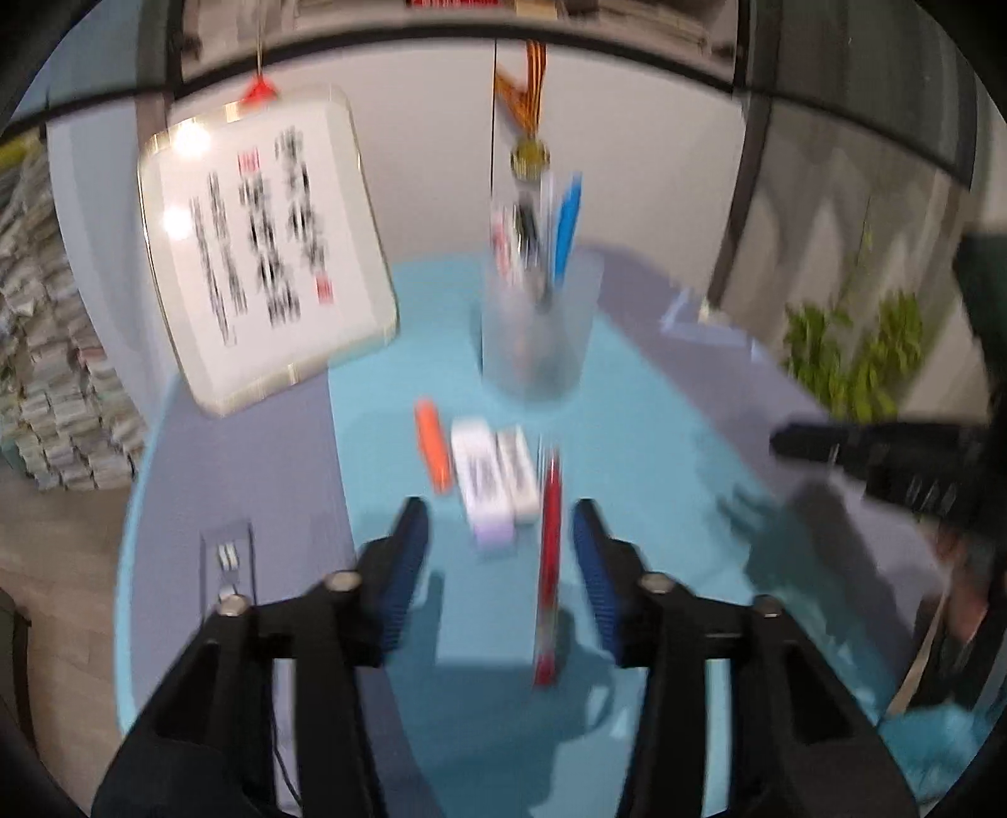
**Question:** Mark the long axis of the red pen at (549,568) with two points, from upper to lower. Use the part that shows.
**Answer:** (552,448) and (543,686)

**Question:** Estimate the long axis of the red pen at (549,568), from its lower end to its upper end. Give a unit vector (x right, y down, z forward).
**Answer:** (0.09, -0.71, 0.69)

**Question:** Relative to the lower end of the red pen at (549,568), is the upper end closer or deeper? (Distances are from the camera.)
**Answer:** deeper

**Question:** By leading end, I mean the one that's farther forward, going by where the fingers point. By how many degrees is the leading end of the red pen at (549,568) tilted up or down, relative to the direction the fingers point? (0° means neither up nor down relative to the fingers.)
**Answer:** up by 31°

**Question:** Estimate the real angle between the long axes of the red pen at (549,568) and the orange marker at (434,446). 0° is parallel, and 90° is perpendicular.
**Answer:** 23°

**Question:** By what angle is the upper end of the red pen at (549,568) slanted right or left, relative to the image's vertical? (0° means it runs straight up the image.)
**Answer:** right by 2°

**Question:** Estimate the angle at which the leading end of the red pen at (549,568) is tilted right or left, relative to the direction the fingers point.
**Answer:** right by 6°

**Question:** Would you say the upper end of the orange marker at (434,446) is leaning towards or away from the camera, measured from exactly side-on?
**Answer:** away from the camera

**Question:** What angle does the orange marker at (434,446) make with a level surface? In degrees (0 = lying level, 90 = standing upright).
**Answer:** 1°

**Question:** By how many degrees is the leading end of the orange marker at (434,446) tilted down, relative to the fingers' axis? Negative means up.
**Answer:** -31

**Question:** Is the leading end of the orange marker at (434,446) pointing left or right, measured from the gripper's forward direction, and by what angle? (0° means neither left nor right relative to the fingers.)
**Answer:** left by 20°

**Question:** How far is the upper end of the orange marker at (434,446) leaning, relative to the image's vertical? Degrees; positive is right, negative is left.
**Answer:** -14

